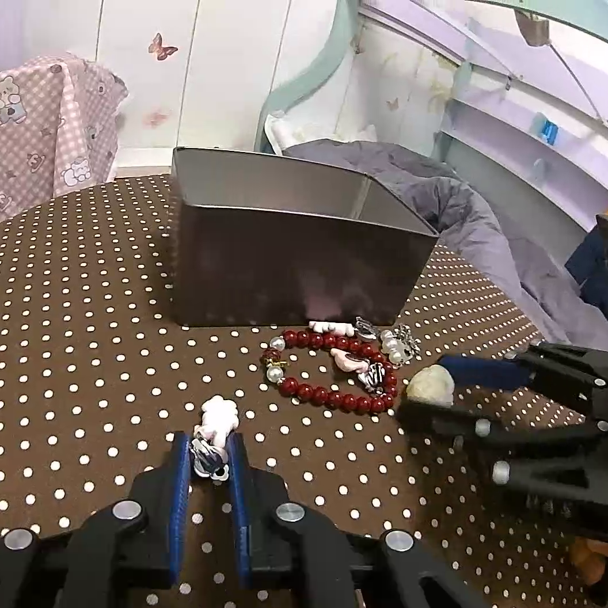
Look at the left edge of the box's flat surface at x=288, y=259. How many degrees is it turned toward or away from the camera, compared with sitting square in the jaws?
8 degrees toward the camera
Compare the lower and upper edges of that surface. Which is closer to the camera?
the upper edge
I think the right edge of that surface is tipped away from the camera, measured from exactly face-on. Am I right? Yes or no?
yes
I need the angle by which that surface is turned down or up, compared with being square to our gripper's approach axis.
33 degrees down
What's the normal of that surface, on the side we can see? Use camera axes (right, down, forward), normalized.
x=0.32, y=0.64, z=-0.70
